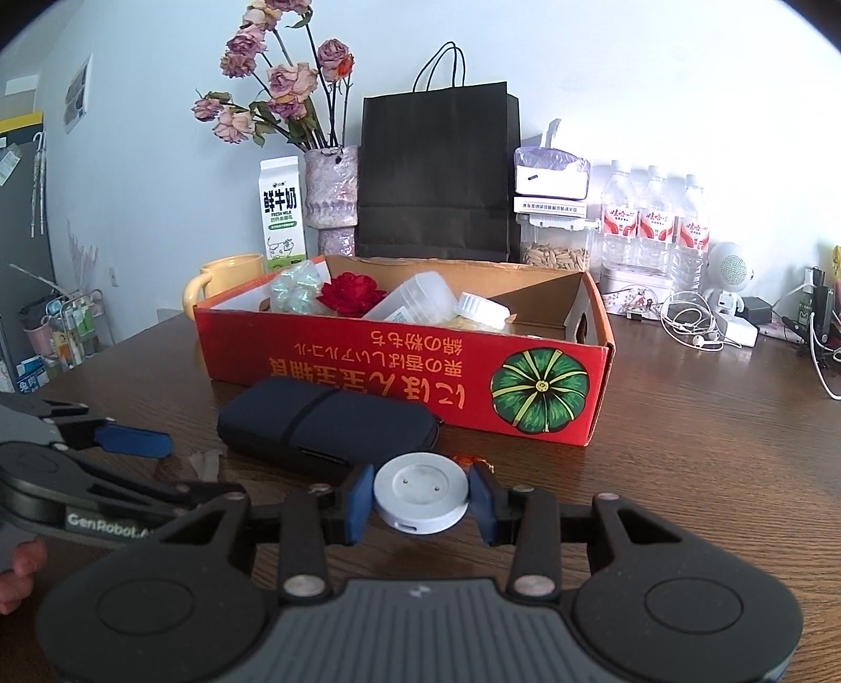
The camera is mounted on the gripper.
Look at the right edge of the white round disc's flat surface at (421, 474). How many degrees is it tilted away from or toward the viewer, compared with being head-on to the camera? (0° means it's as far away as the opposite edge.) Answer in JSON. {"direction": "toward", "degrees": 2}
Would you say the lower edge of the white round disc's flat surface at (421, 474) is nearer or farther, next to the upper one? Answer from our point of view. Nearer.
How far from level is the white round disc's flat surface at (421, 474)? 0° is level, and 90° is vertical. 3°.
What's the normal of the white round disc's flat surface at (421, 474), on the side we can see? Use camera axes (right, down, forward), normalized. x=-0.02, y=-0.91, z=-0.41
